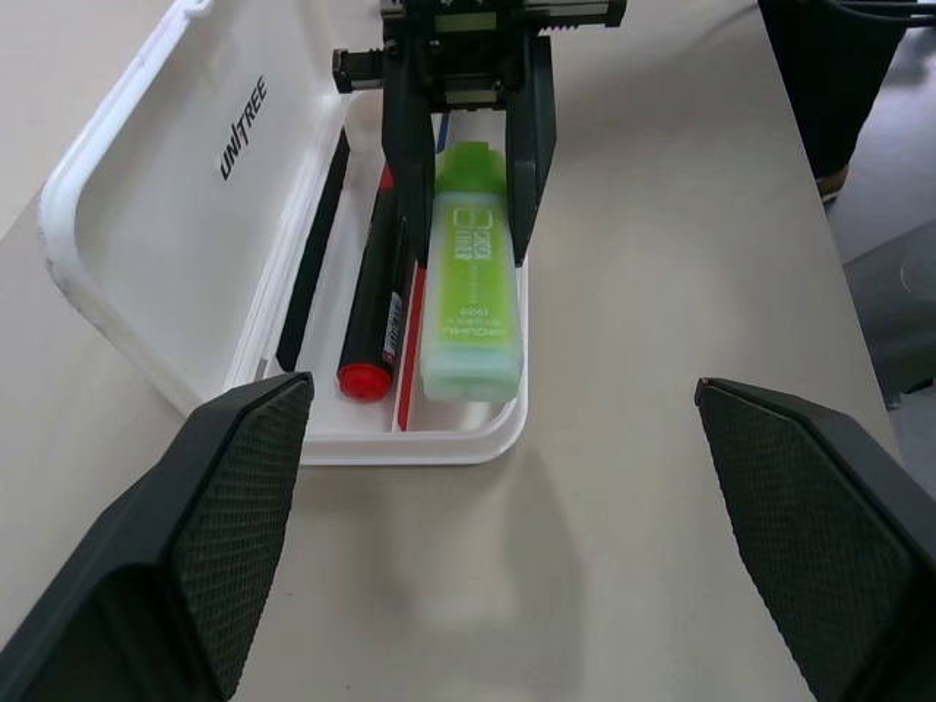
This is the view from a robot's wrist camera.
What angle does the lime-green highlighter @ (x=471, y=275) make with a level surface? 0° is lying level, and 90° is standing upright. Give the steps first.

Ends: upper (x=470, y=142); lower (x=472, y=401)
Axis, lower to upper (right, down, forward): (0.00, -0.78, 0.62)
Up: (-0.16, -0.58, -0.80)
Result: 2 degrees

